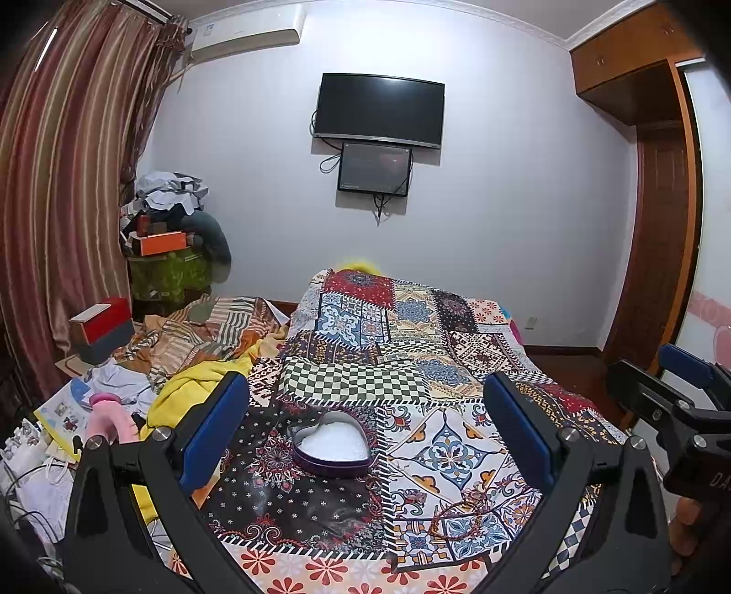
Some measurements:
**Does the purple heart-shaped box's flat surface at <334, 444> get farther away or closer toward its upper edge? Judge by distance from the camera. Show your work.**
Normal (right, down, forward): (0.10, -0.96, -0.25)
Result: farther away

